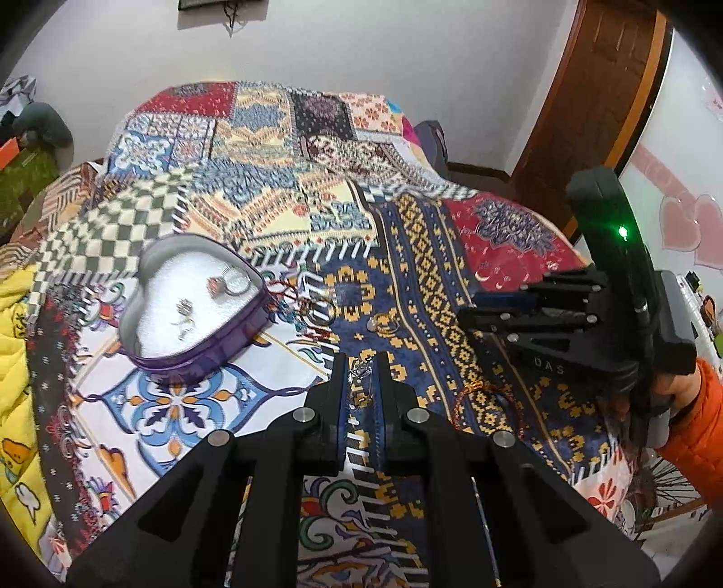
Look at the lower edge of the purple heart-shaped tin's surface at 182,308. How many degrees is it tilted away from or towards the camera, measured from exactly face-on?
36 degrees towards
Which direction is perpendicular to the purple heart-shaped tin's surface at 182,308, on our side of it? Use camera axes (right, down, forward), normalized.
(0.12, -0.58, -0.80)
